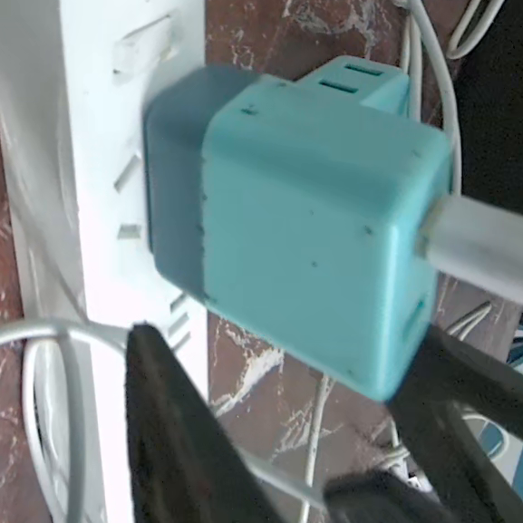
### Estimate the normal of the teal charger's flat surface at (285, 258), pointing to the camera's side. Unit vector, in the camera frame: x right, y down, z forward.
(-0.46, 0.54, -0.70)

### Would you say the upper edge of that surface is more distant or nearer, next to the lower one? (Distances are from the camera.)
Nearer

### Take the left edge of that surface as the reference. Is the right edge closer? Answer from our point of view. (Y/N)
Y

